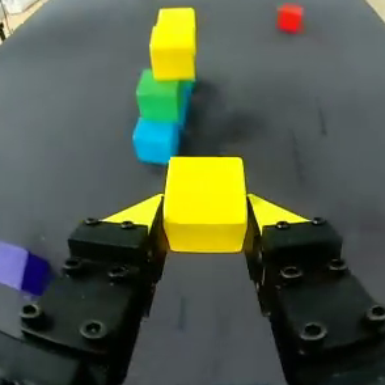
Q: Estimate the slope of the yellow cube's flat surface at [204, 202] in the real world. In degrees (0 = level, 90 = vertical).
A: 12 degrees
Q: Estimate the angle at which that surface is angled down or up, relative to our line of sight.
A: up by 36 degrees
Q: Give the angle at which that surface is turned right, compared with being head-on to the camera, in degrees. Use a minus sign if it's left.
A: 4
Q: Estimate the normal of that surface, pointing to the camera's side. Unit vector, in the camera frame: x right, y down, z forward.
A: (0.02, -0.61, -0.79)
